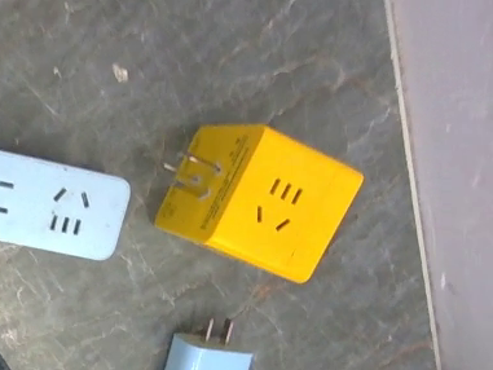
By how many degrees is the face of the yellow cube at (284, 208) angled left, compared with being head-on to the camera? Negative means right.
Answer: -36
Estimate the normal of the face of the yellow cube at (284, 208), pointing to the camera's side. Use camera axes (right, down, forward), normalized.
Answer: x=0.54, y=0.11, z=-0.83
